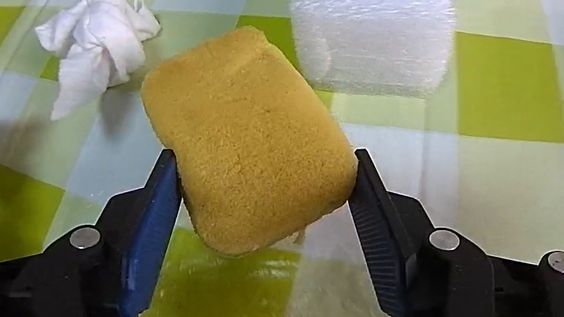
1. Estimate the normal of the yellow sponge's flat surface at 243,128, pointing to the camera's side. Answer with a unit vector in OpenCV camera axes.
(-0.07, -0.37, -0.92)
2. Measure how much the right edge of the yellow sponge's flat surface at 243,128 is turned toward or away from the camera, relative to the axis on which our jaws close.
7 degrees toward the camera
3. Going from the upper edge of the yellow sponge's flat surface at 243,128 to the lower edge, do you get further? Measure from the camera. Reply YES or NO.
NO
